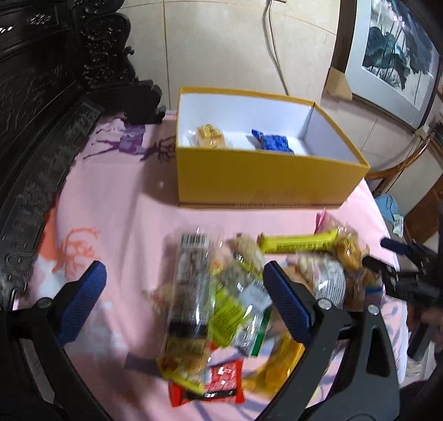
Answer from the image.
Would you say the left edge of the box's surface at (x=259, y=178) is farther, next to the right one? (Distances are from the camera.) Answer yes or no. No.
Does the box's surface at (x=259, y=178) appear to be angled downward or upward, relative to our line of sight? Downward.
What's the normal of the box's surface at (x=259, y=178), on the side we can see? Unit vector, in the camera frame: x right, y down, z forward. (0.08, 0.83, -0.56)
